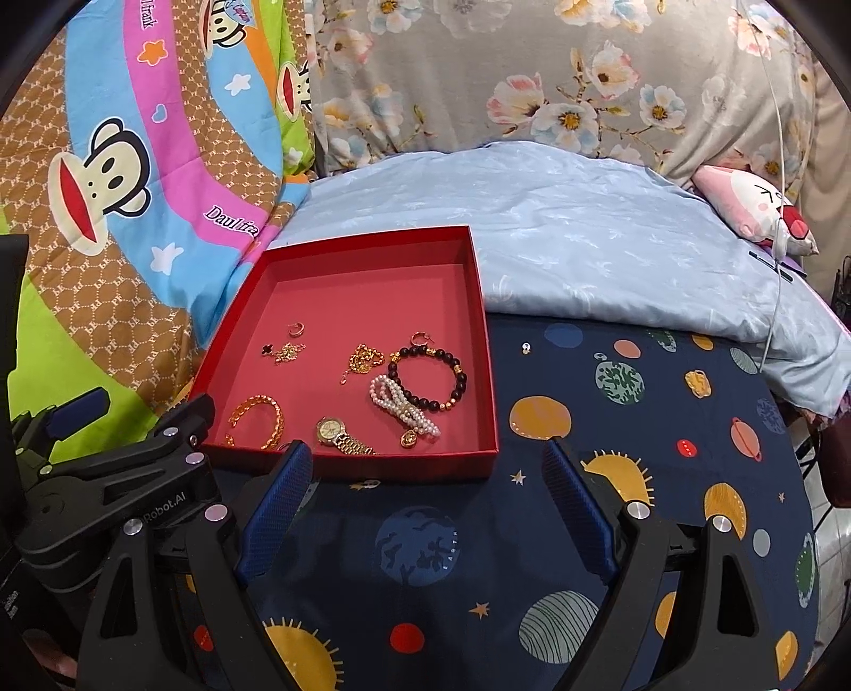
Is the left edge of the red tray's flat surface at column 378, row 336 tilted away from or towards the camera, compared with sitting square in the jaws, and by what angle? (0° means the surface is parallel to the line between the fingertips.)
Away by 6 degrees.
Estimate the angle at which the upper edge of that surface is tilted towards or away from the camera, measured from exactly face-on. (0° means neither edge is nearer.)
Away by 42 degrees.
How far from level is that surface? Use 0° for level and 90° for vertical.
10 degrees.
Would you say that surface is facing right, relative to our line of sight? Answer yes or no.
No.
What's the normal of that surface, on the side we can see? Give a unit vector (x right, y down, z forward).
[-0.10, -0.64, -0.76]
